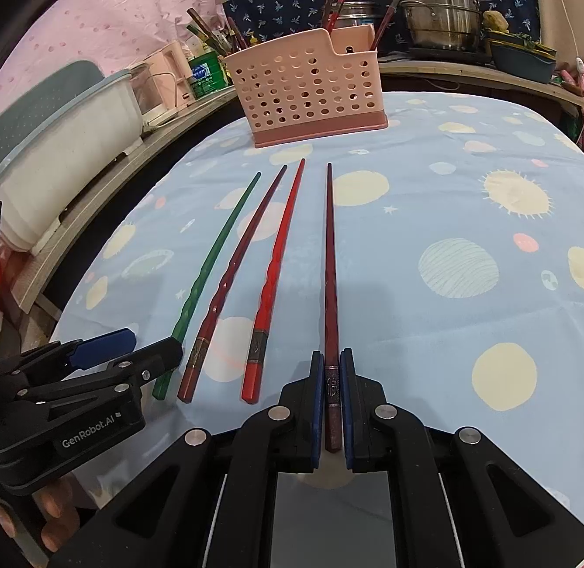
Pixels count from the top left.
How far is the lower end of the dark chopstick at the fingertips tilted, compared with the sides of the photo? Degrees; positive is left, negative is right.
-1

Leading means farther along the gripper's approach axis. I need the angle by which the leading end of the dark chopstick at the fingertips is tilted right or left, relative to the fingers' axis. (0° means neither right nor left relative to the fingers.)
Left by 2°

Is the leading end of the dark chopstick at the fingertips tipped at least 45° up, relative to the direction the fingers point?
Nope

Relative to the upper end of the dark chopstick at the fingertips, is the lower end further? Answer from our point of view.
Nope

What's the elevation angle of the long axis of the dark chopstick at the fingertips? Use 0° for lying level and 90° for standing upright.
2°

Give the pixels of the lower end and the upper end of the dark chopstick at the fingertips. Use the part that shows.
(334, 453) and (328, 163)

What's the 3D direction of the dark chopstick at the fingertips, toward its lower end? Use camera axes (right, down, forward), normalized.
(-0.08, 0.76, -0.65)

